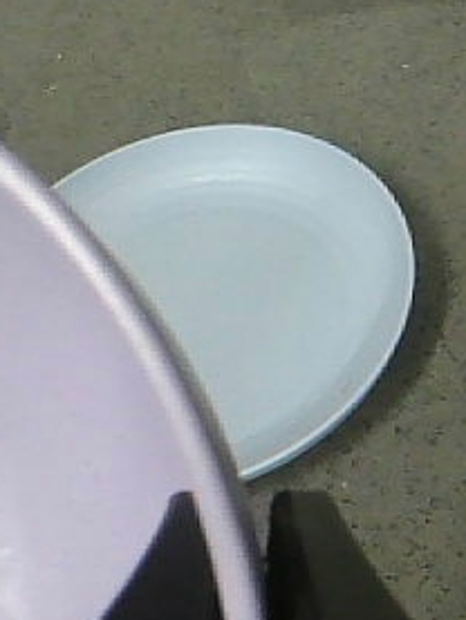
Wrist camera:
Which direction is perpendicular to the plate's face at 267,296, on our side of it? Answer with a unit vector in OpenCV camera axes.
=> [-0.24, -0.60, -0.76]
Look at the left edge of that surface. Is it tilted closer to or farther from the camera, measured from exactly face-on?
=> farther from the camera
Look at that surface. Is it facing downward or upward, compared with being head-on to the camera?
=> upward
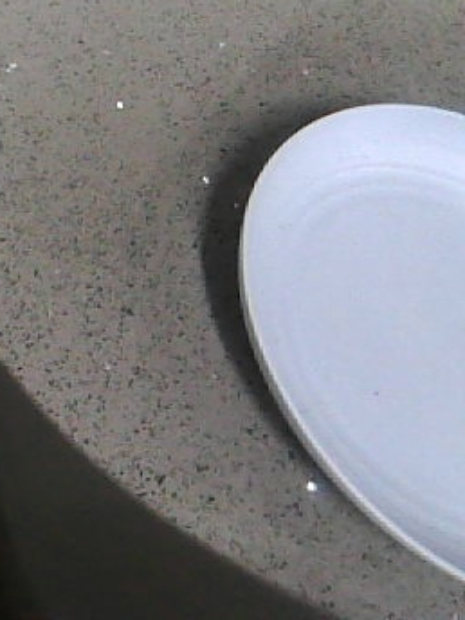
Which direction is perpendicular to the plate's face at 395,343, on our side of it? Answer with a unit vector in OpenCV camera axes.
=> [0.50, -0.35, -0.79]
